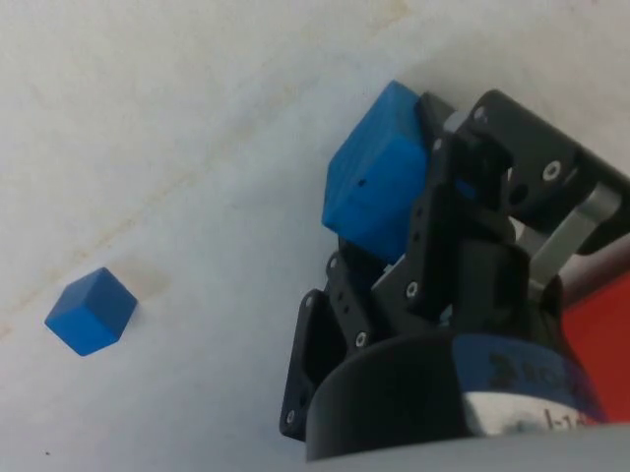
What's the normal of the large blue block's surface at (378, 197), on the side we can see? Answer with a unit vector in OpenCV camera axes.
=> x=-0.22, y=0.60, z=-0.77
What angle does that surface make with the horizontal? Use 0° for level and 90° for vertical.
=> 10°
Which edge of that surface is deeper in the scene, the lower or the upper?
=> lower
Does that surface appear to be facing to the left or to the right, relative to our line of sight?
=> left
